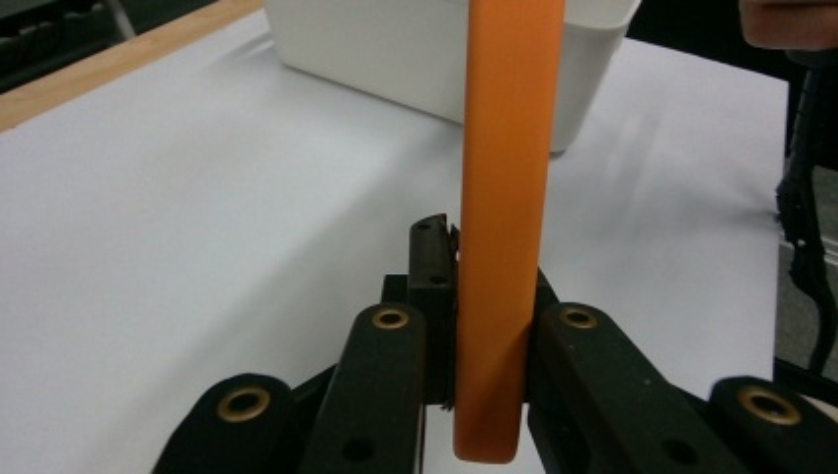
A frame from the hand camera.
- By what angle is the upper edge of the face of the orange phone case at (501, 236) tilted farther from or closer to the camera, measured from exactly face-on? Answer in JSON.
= {"direction": "closer", "degrees": 17}
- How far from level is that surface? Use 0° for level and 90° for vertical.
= 57 deg
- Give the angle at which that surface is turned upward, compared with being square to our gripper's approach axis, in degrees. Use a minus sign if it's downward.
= 1
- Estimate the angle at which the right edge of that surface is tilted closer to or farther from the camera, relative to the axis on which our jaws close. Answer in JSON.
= {"direction": "closer", "degrees": 3}
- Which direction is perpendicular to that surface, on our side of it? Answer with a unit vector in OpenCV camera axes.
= x=-0.06, y=0.29, z=-0.96
